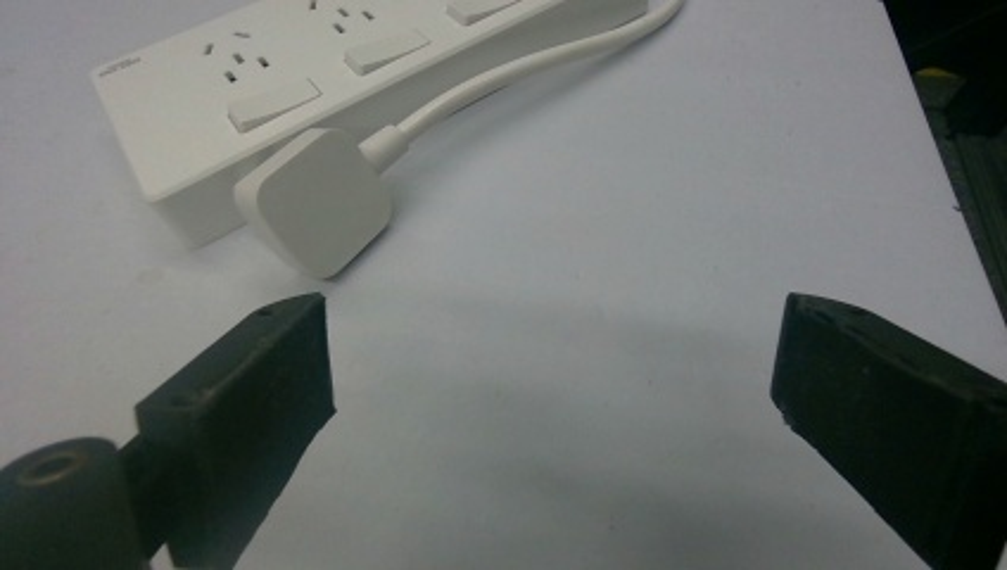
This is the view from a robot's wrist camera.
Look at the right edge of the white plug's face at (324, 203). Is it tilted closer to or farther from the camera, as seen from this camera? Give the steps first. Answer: Normal (right, down, forward): x=0.72, y=0.22, z=-0.65
Result: farther from the camera
